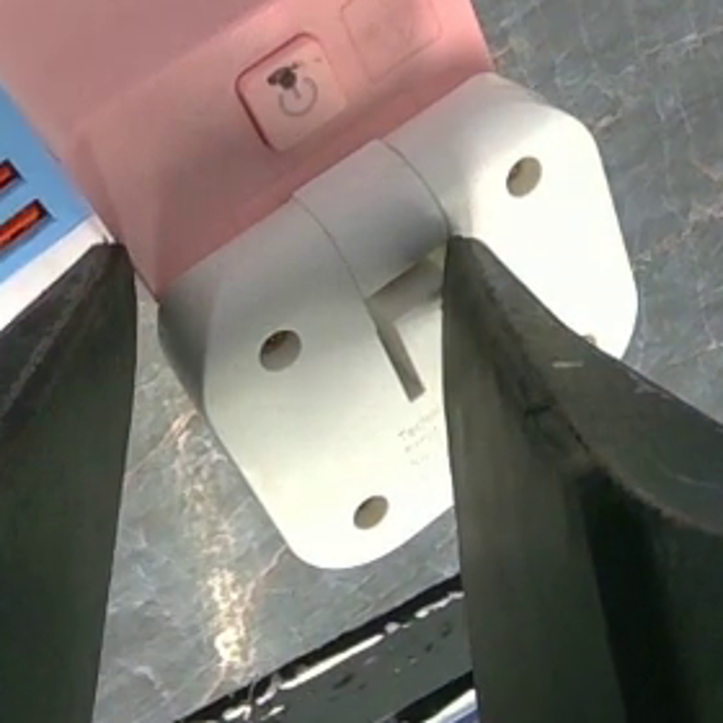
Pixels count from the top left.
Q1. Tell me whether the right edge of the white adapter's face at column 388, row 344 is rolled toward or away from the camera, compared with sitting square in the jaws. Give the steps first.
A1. Normal (right, down, forward): [0.48, 0.50, -0.72]
Line between the fingertips: [1.00, -0.01, 0.06]
Result: Away.

